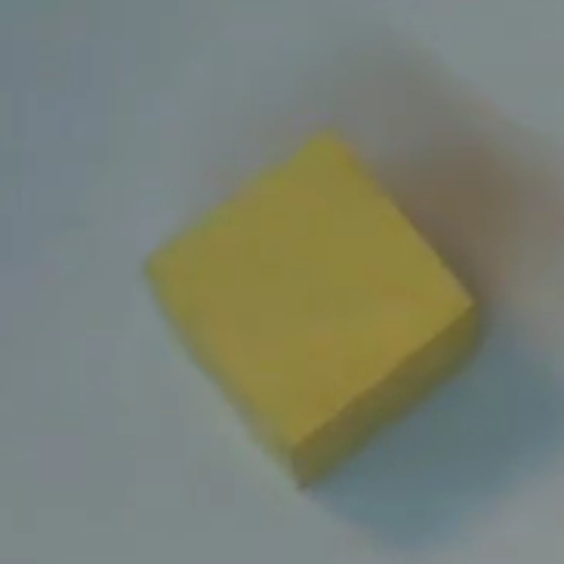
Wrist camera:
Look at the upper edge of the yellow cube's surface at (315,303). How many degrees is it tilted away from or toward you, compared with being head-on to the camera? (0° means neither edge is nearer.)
Away by 12°.
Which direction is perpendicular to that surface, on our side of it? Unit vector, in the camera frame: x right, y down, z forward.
x=-0.05, y=-0.22, z=-0.97
